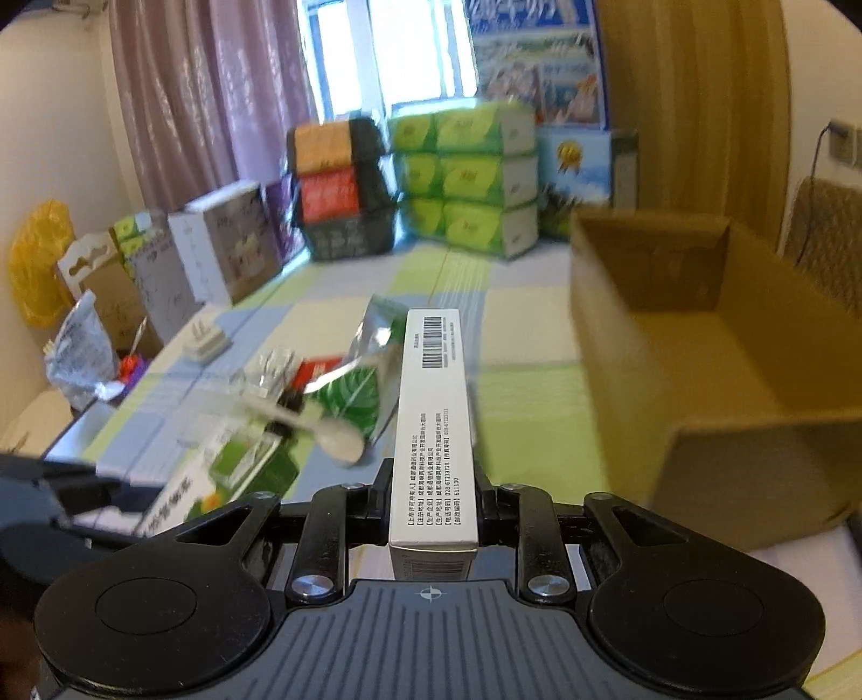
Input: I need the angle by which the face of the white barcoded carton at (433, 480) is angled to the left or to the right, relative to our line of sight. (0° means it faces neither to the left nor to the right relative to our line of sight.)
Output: 5 degrees to the left
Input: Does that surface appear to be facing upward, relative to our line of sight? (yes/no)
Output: yes
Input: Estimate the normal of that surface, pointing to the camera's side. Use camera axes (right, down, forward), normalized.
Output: [-0.07, -0.86, -0.50]
